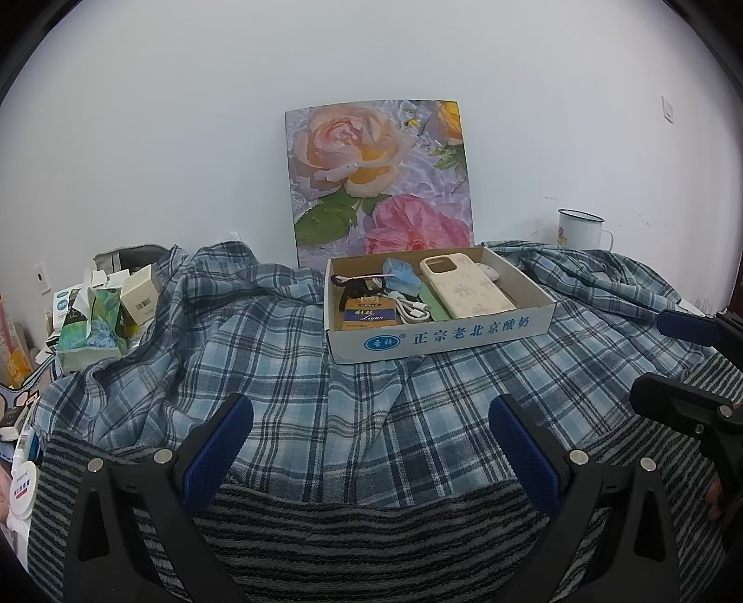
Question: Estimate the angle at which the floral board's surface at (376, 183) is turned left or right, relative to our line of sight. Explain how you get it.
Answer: Normal (right, down, forward): [0.05, 0.23, -0.97]
Result: right by 4 deg

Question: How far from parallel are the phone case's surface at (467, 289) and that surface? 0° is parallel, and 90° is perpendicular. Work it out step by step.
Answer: Normal (right, down, forward): [-0.11, -0.77, -0.63]
Other normal: [0.05, 0.23, -0.97]
Result: 65 deg

